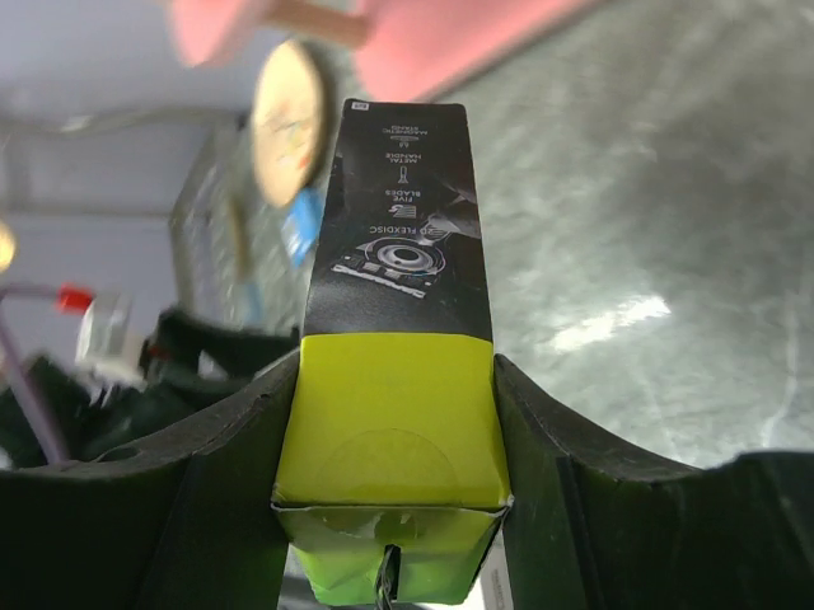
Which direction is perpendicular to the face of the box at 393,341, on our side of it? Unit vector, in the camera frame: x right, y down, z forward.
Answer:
(0.01, -0.63, -0.77)
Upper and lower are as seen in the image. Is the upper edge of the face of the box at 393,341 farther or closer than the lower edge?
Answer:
Farther.
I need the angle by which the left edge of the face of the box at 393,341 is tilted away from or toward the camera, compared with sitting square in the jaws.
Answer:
Toward by 2°.
